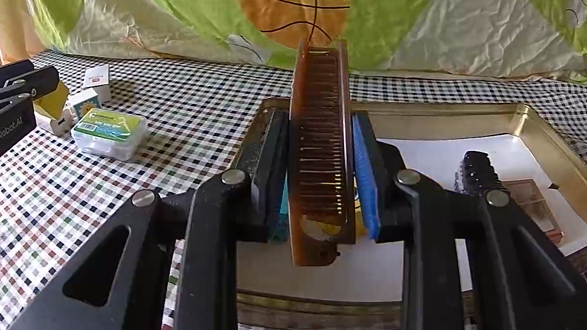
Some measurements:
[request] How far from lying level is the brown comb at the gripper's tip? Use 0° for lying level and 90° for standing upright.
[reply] 30 degrees
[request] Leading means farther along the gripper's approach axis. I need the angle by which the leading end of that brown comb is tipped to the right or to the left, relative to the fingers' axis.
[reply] 0 degrees
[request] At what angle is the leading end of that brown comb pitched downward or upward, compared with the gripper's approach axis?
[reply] Up by 34 degrees
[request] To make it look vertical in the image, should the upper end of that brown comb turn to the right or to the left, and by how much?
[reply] 0 degrees
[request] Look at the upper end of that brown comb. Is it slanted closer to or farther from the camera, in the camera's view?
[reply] Farther
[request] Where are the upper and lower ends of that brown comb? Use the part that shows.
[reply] (321, 41) and (321, 266)
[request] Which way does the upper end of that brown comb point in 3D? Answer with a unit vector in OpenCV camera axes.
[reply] x=0.04, y=-0.95, z=0.30
